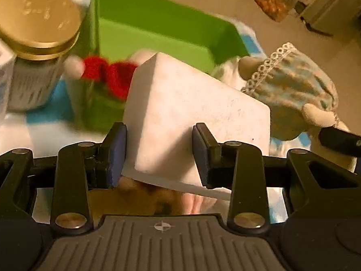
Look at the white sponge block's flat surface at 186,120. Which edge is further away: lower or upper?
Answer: upper
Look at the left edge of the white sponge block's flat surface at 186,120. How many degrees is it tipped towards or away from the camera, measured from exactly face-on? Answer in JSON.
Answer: {"direction": "towards", "degrees": 33}
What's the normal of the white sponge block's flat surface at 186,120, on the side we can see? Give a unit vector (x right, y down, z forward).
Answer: (0.52, -0.10, -0.85)
